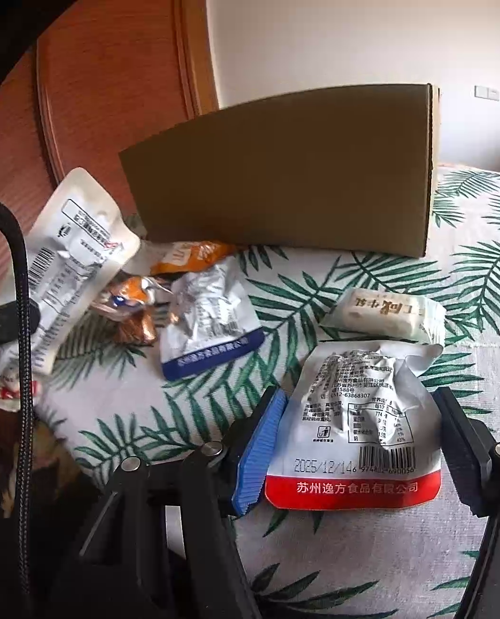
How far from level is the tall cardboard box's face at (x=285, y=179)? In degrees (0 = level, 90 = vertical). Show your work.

Normal (right, down, forward): (-0.48, 0.71, -0.52)
Up: (-0.31, -0.73, -0.61)
Result: 87°

